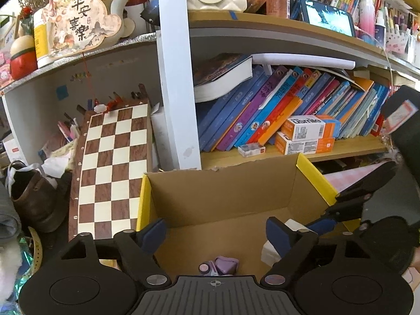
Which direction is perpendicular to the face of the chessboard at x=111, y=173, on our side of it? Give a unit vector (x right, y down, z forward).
(0.03, -0.49, -0.87)
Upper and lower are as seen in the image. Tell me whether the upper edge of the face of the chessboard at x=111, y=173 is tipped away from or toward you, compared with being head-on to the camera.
Away
